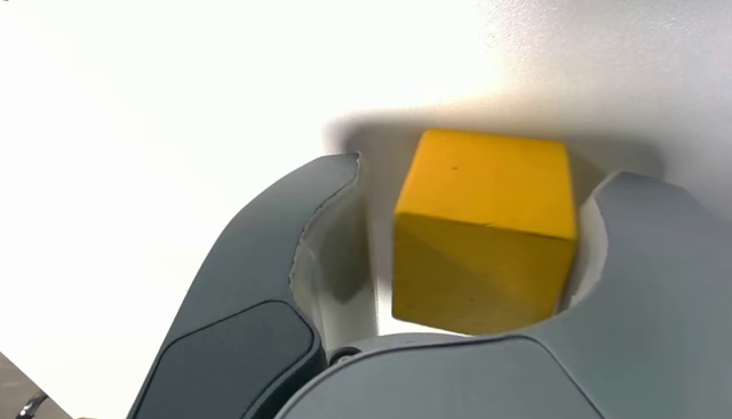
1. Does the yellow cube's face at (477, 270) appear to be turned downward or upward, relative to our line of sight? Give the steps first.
Normal (right, down, forward): x=-0.33, y=0.53, z=-0.78
Result: Down
